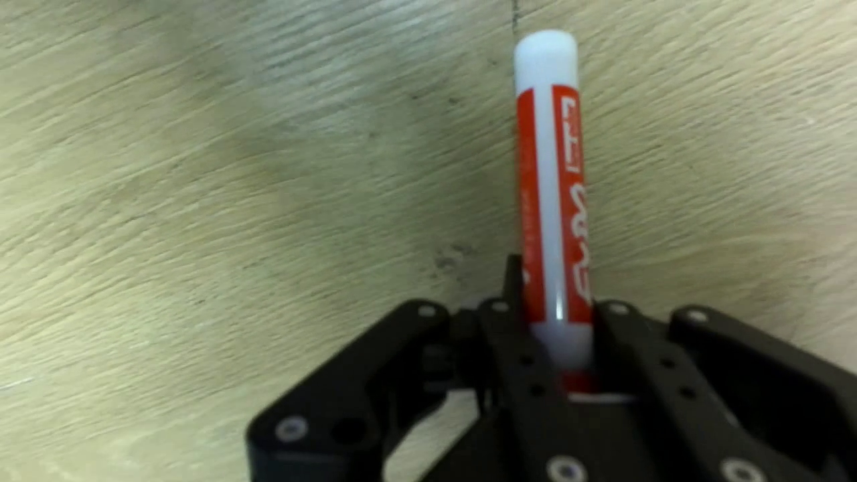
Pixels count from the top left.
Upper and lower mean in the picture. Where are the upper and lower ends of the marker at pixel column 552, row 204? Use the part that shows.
column 540, row 31 and column 564, row 371

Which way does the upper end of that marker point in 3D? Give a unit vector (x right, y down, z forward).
[-0.04, -0.99, 0.14]

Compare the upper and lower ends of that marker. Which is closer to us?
the lower end

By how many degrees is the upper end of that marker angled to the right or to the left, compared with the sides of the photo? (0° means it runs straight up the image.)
to the left by 4 degrees

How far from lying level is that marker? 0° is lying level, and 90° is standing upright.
22 degrees

